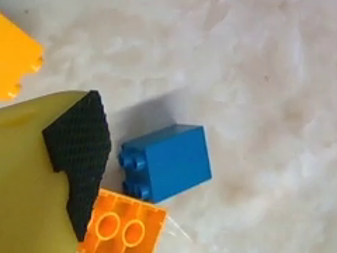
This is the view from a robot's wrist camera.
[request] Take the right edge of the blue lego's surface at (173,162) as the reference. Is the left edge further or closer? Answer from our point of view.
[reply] Closer
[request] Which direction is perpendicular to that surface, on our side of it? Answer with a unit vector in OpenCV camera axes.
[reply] [0.47, 0.05, -0.88]
